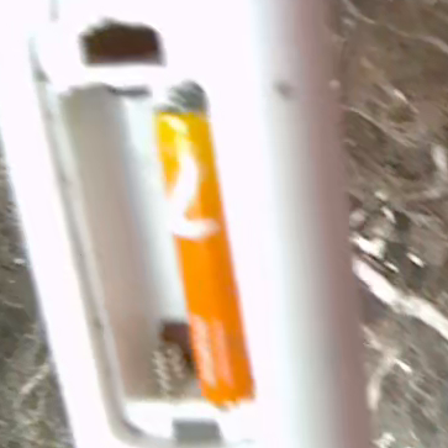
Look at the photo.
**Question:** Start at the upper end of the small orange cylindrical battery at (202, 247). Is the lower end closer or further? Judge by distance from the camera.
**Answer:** further

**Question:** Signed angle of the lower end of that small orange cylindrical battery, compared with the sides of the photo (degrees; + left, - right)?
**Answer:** -8

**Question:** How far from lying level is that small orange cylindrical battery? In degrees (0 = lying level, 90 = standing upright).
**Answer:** 27°

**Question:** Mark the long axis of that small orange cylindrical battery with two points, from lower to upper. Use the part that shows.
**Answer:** (226, 406) and (178, 85)

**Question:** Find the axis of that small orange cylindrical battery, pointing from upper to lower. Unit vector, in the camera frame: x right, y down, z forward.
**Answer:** x=0.13, y=0.96, z=0.25

